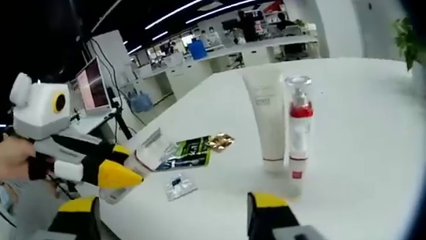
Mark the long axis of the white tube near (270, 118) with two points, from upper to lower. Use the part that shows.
(258, 66) and (275, 171)
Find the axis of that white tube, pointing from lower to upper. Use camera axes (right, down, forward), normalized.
x=-0.29, y=-0.88, z=-0.37
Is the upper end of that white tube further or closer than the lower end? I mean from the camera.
closer
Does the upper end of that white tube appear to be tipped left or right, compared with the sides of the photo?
left
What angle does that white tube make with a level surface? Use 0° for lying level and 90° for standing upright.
86°
